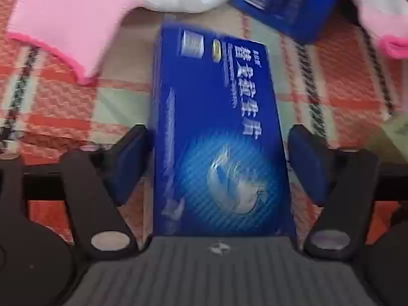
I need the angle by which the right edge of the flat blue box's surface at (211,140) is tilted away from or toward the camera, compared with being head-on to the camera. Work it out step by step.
Normal (right, down, forward): x=0.28, y=-0.41, z=-0.87
Result: 19° away
